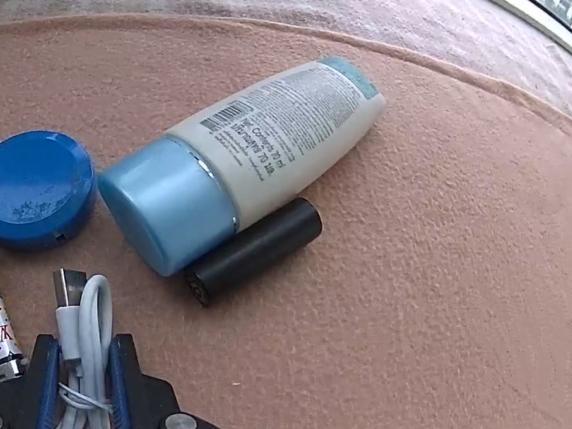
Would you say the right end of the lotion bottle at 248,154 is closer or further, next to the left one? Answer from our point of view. Further
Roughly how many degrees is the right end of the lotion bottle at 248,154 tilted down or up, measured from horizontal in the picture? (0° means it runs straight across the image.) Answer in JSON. {"direction": "up", "degrees": 33}
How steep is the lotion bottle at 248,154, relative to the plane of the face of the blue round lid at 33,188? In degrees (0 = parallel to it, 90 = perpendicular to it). 2°
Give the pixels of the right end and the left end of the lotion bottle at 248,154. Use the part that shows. 369,73 and 124,235
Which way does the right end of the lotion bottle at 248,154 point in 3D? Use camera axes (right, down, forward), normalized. x=0.66, y=-0.51, z=0.56
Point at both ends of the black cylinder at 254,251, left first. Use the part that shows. 191,290 and 316,210
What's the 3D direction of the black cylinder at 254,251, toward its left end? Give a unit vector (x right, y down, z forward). x=-0.73, y=0.46, z=-0.51
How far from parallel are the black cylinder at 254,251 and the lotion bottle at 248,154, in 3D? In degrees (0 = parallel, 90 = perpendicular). 6°
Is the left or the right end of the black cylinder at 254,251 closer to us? Left
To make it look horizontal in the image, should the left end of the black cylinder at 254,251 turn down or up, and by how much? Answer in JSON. {"turn": "up", "degrees": 33}
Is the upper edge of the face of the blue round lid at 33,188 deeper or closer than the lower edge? Deeper
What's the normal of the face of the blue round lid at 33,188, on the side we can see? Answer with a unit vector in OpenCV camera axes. x=0.30, y=-0.46, z=-0.83
